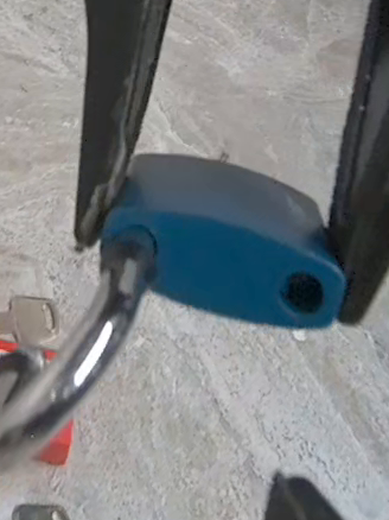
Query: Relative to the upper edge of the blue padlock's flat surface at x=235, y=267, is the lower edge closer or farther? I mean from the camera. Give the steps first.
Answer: Normal (right, down, forward): x=-0.03, y=0.45, z=-0.89
Result: Farther
